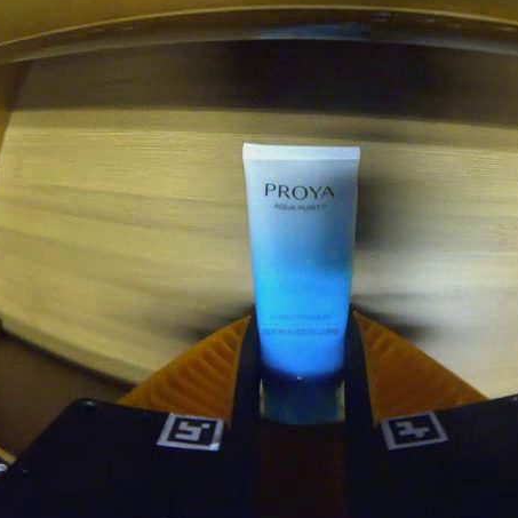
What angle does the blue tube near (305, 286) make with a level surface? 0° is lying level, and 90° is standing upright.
18°
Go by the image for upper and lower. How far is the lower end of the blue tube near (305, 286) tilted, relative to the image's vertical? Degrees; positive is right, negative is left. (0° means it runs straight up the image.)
-2
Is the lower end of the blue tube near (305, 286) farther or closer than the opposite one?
farther
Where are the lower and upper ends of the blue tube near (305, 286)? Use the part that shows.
(300, 427) and (309, 144)
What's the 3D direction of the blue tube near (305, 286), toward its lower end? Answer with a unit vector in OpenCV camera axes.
(0.01, 0.92, 0.39)
